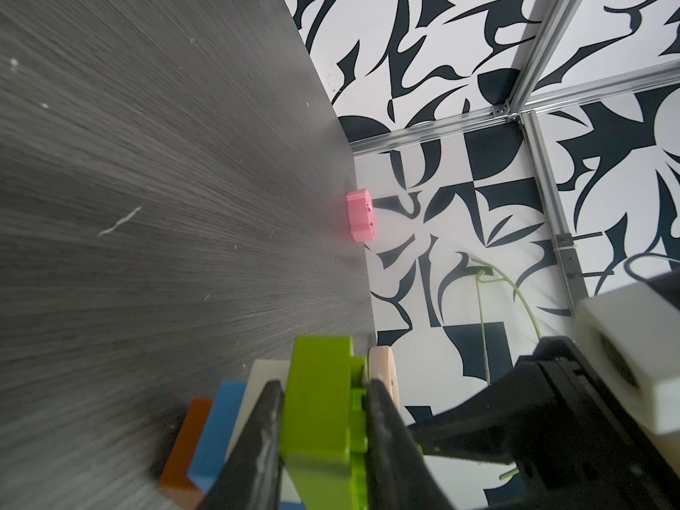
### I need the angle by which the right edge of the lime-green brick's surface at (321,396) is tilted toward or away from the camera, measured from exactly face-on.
Toward the camera by 7 degrees.

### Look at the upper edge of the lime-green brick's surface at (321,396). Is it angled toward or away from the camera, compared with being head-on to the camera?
Away from the camera.

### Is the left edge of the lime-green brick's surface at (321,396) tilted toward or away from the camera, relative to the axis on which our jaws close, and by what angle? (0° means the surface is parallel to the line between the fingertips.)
Away from the camera by 7 degrees.

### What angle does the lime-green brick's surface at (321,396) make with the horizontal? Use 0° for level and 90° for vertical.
79 degrees.

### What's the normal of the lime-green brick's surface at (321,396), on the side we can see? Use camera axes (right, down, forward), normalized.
x=-0.07, y=-0.61, z=-0.79

